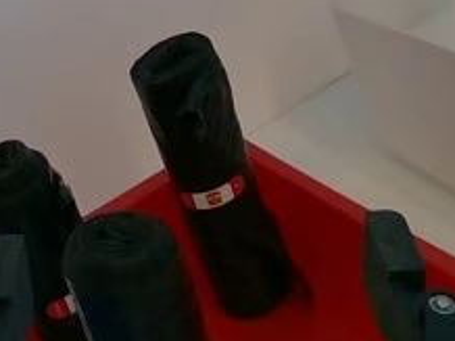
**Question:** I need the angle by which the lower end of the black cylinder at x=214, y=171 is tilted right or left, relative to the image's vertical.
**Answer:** 20 deg right

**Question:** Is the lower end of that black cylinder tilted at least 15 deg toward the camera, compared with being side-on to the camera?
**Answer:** No

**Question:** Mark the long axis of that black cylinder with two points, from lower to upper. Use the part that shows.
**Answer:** x=266, y=311 and x=166, y=40

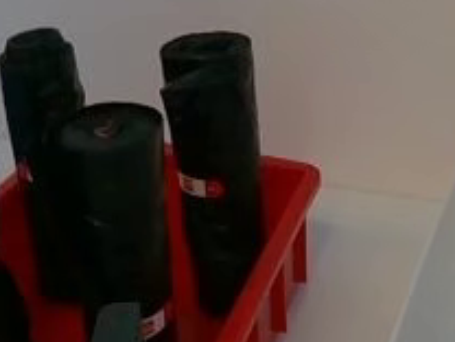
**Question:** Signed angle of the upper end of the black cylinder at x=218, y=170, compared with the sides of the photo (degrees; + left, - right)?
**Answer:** 7

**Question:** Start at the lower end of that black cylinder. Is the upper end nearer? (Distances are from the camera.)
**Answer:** Yes

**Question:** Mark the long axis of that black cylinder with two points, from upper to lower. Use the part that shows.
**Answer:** x=202, y=33 and x=235, y=313

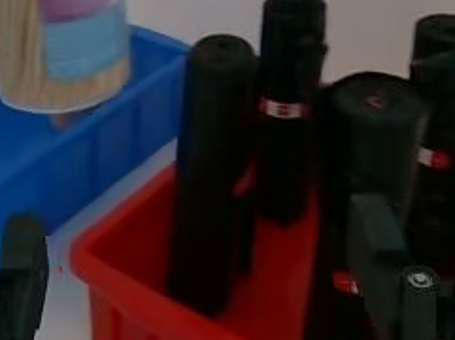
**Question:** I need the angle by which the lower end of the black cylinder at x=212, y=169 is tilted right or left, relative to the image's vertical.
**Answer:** 4 deg left

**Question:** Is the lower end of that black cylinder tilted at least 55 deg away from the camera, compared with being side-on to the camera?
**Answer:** No

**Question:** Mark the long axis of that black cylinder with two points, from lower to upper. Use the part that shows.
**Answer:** x=201, y=313 and x=222, y=34

